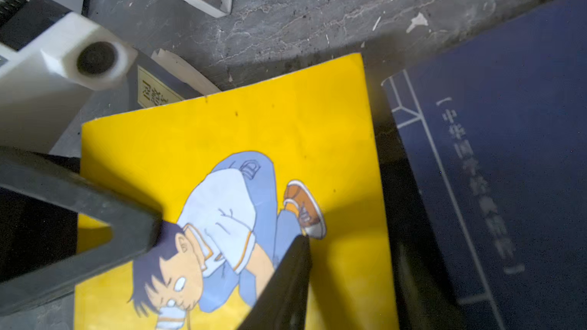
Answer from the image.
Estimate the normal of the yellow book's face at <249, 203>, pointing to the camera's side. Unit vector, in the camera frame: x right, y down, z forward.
x=-0.51, y=0.00, z=-0.86
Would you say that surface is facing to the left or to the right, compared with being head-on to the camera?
to the left
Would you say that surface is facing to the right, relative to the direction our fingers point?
no
